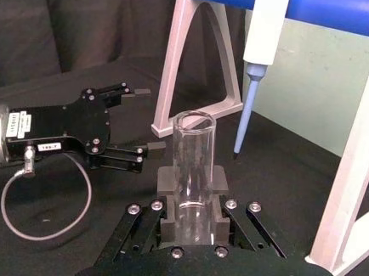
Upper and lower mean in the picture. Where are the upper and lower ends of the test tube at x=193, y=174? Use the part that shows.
x=193, y=110 and x=193, y=244
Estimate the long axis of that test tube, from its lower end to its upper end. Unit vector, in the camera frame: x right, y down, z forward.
(0.00, -0.90, -0.44)
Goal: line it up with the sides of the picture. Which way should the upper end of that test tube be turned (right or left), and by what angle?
0 degrees
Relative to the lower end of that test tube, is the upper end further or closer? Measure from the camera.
Closer
